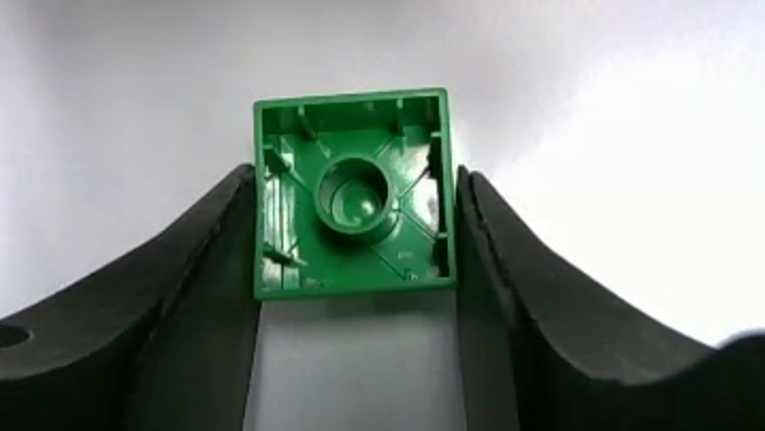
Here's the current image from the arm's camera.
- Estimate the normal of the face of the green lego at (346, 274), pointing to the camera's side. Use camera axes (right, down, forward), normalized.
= x=-0.05, y=-0.21, z=-0.98
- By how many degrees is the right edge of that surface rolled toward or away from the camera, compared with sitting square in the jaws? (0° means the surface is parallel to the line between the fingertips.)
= toward by 2°
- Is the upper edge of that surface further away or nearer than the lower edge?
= further away
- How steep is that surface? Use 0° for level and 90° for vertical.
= 4°
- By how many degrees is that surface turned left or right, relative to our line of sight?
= left by 5°
